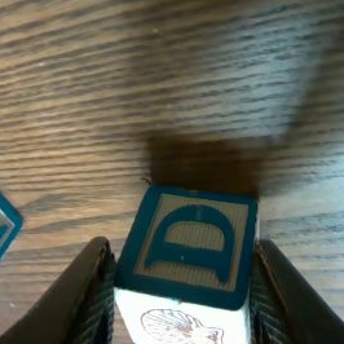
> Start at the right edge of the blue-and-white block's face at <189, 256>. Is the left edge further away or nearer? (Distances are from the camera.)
Further away.
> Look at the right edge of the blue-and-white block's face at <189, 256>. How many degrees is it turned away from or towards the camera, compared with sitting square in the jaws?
8° towards.
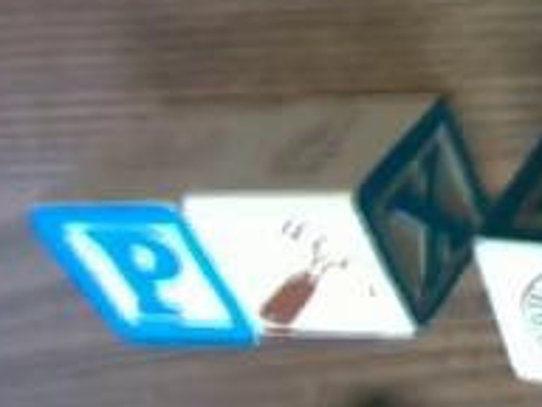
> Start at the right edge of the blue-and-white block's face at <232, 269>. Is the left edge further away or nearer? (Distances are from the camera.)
Further away.
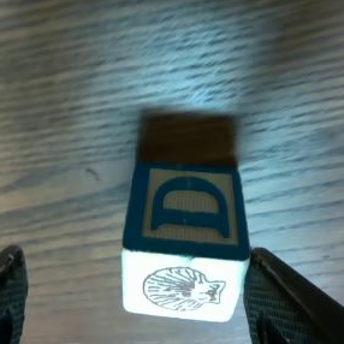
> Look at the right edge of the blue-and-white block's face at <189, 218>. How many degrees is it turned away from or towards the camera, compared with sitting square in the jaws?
3° towards.
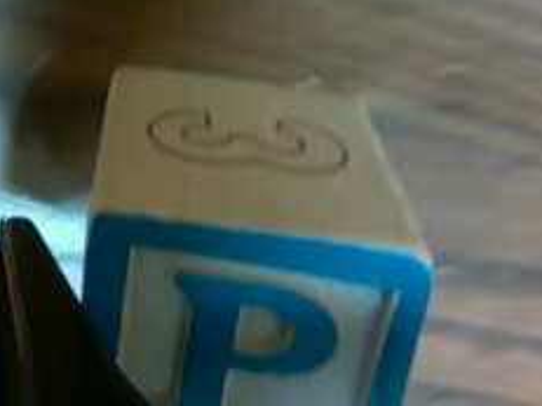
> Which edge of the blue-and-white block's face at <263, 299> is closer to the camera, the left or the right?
Left.
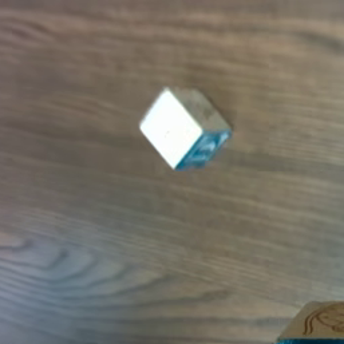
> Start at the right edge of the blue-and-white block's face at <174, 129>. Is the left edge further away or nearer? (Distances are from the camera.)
Further away.
